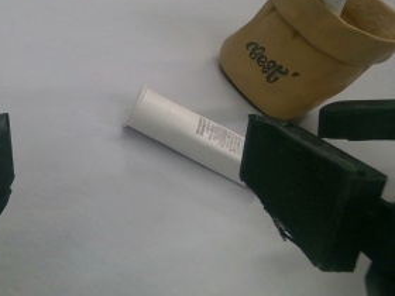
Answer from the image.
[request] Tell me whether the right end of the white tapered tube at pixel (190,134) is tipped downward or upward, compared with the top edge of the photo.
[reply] Downward
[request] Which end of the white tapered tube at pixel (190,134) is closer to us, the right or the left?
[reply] The left end
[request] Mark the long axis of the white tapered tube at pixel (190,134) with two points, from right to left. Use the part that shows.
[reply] (253,168) and (133,104)
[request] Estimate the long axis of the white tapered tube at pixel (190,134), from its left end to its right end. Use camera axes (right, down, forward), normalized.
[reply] [0.84, 0.46, 0.29]
